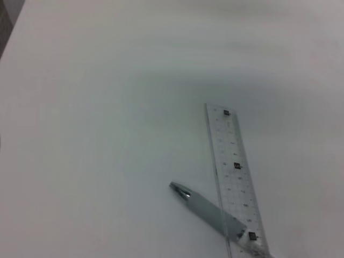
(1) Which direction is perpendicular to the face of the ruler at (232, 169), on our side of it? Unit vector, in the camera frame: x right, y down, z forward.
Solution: x=0.10, y=-0.54, z=-0.83
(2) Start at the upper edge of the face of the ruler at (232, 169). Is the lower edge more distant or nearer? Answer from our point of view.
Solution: Nearer.
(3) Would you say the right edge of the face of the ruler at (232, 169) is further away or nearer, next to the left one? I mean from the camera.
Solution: Further away.
